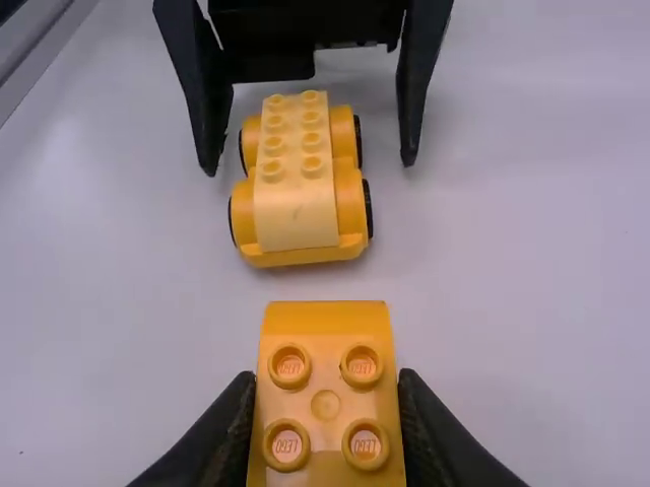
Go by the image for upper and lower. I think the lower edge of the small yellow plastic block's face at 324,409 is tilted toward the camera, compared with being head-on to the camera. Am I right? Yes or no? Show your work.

Normal (right, down, forward): (-0.02, -0.52, -0.85)
Result: yes

